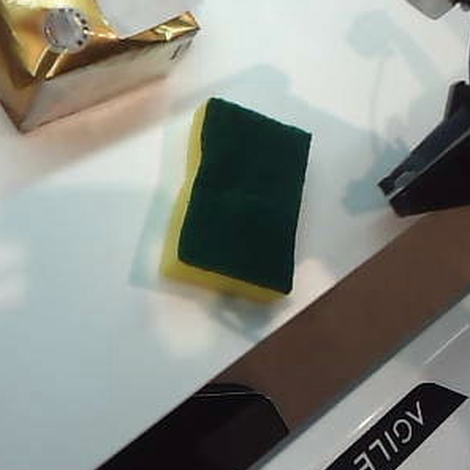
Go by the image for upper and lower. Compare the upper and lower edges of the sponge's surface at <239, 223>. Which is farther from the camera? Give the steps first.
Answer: Normal (right, down, forward): (0.44, -0.31, -0.84)
Result: Upper.
